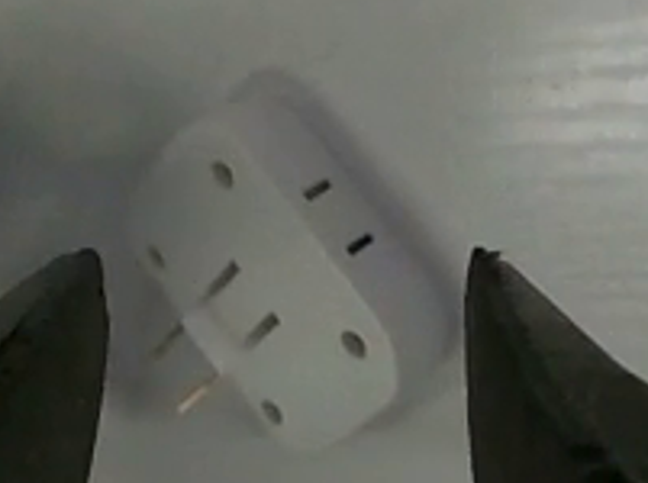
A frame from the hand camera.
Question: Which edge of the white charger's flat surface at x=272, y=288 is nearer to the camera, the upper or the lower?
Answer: Upper

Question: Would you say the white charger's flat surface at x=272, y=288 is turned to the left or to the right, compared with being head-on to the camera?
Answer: Left

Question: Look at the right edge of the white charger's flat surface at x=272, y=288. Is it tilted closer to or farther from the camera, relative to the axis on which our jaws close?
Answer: Closer

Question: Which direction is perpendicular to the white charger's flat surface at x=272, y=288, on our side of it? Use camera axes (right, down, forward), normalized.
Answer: x=-0.66, y=0.38, z=-0.65

